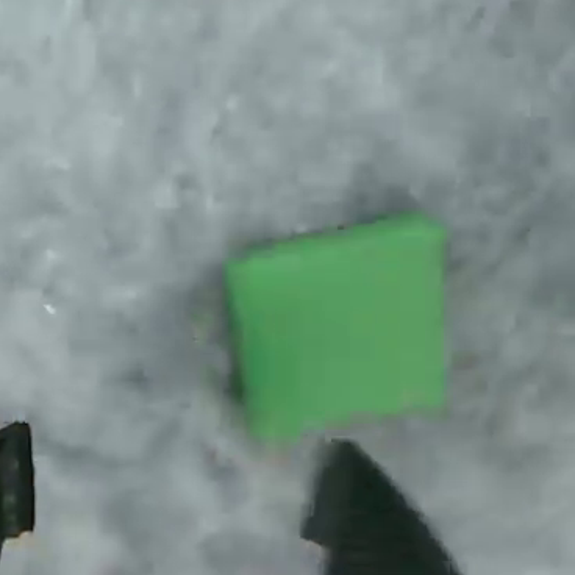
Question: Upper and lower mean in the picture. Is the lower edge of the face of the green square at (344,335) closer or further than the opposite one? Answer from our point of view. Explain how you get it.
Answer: Normal (right, down, forward): (0.23, 0.30, -0.93)
Result: Further.

